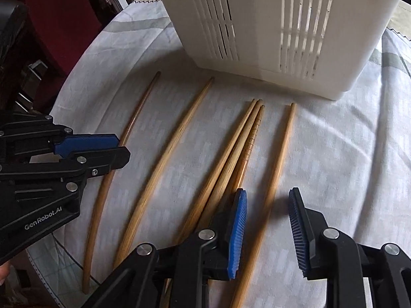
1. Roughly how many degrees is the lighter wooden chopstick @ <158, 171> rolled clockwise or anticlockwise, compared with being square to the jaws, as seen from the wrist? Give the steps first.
Ends: upper <213, 78>; lower <118, 269>
Axis, lower to upper (right, down, forward): (0.48, -0.87, 0.11)
Fingers: (0.27, -0.29, 0.92)
Result: Clockwise by 29°.
